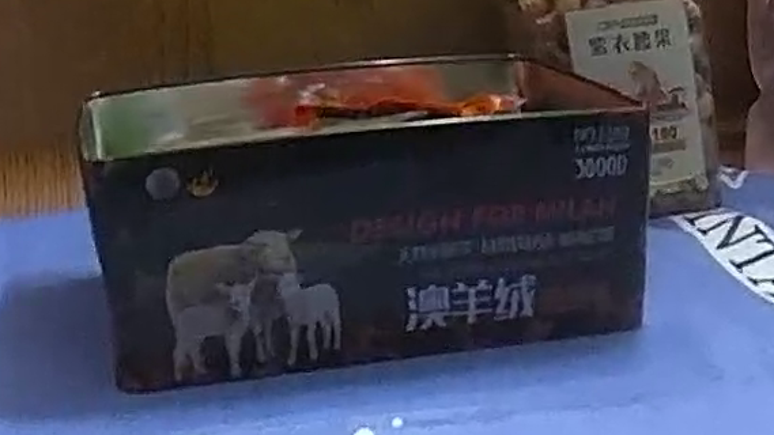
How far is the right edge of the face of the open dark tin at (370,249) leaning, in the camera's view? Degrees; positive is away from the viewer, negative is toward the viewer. 16
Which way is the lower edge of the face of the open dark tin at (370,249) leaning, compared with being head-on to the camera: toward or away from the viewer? Away.
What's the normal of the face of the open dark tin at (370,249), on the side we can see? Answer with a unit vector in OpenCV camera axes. (0.28, 0.28, -0.92)
